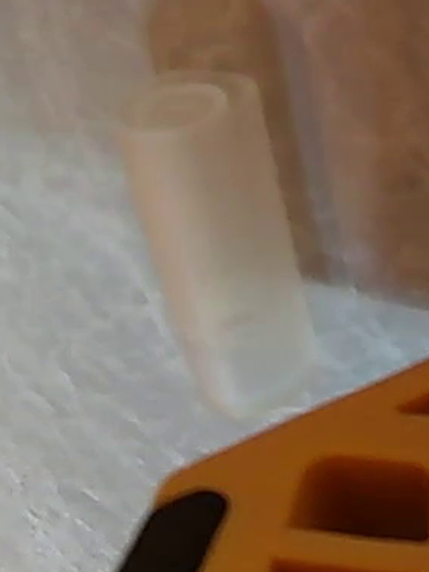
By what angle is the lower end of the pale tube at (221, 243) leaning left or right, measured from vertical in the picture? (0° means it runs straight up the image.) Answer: 13° right
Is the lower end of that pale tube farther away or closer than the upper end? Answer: farther away
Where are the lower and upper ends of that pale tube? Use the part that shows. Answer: (266, 411) and (185, 70)
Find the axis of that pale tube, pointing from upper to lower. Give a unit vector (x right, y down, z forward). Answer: [0.19, 0.86, 0.47]
